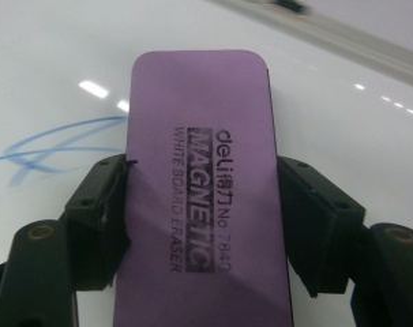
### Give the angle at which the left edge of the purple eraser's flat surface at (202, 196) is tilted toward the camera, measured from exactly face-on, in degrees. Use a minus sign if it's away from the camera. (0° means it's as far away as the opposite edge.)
3

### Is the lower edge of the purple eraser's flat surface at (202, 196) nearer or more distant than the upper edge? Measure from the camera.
nearer

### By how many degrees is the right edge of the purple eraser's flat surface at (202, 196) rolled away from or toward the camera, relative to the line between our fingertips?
4 deg toward

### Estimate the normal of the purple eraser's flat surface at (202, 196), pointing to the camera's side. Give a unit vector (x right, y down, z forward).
(0.06, -0.26, -0.97)

